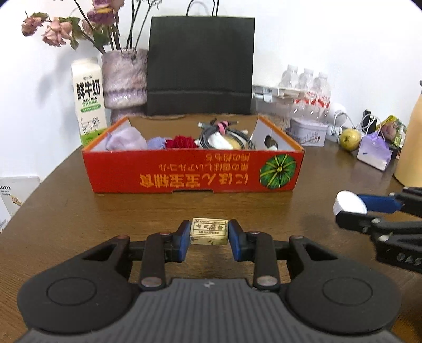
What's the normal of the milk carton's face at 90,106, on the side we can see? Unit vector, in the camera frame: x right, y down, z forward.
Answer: (0.66, 0.36, -0.66)
